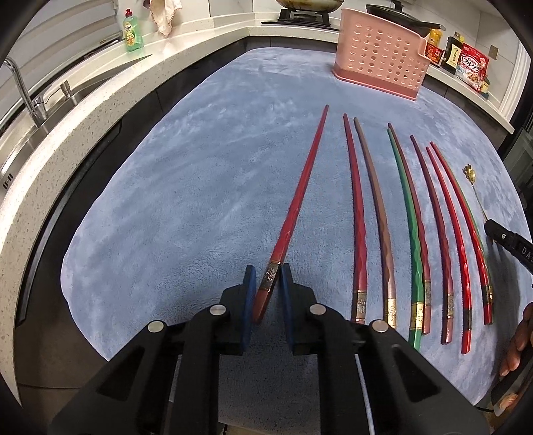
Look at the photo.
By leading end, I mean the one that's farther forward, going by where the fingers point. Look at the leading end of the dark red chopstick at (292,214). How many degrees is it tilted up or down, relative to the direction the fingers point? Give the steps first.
Ends: upper (327,104); lower (253,322)
Axis, lower to upper (right, down, forward): [0.34, -0.81, 0.48]
Fingers: [-0.01, -0.27, 0.96]
Result: 44° up
